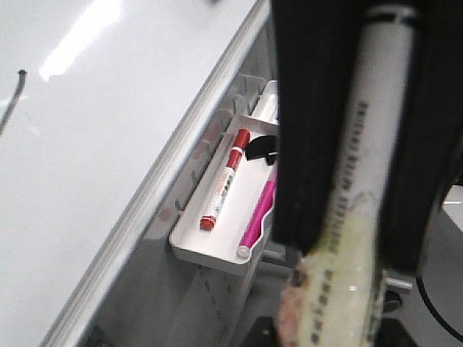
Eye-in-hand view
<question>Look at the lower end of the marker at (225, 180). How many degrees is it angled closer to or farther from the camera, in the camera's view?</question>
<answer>38 degrees closer</answer>
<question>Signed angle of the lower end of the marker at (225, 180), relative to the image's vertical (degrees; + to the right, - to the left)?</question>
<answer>-22</answer>
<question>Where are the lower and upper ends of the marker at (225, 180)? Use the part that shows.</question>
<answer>(204, 230) and (246, 129)</answer>
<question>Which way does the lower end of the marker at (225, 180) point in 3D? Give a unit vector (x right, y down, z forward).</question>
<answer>x=-0.29, y=0.73, z=-0.62</answer>
